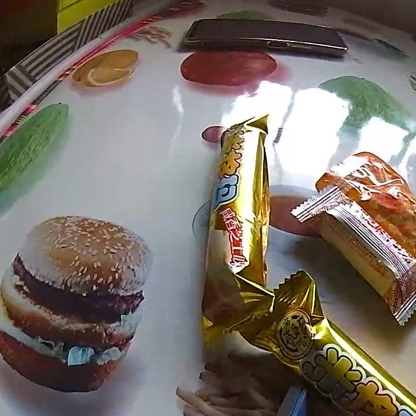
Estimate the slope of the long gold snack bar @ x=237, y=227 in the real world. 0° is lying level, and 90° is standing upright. 0°
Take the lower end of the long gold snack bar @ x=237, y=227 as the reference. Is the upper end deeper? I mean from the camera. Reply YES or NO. YES
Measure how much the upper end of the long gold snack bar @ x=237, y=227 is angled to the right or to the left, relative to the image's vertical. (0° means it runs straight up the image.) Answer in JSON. {"direction": "right", "degrees": 4}
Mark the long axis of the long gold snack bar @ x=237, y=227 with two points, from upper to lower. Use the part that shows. x=251, y=114 and x=235, y=342
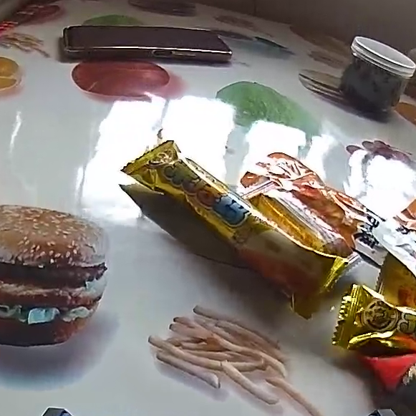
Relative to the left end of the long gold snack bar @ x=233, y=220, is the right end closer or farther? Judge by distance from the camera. Closer
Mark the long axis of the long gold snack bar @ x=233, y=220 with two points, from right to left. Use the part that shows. x=326, y=296 and x=139, y=147
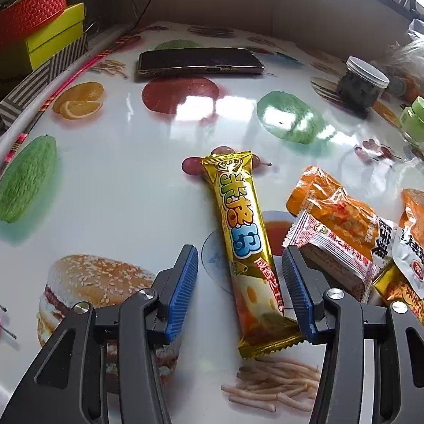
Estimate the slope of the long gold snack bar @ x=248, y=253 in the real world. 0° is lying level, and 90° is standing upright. 2°
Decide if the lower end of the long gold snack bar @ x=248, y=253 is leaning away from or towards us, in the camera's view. Towards
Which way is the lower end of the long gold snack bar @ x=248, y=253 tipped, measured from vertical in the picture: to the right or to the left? Right
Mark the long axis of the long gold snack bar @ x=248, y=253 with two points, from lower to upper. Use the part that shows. x=271, y=353 and x=225, y=152
